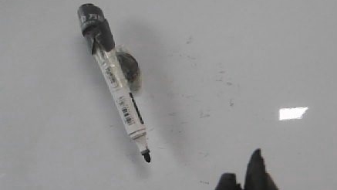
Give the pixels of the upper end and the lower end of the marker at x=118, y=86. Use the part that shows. x=85, y=4 and x=149, y=162
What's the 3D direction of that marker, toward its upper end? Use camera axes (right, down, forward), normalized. x=-0.36, y=-0.93, z=0.10
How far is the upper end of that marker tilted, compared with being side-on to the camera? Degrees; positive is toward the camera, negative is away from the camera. -10
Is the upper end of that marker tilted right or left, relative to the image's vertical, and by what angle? Left by 22°.
